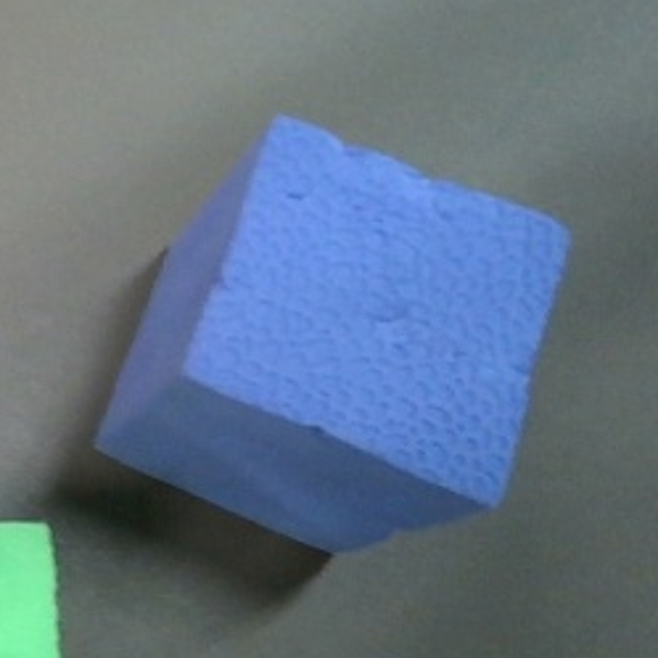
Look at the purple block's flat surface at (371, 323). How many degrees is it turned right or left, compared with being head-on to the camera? Right by 28°
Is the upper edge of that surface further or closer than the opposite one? Further
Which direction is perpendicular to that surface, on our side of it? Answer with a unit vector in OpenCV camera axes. (0.41, -0.35, -0.84)
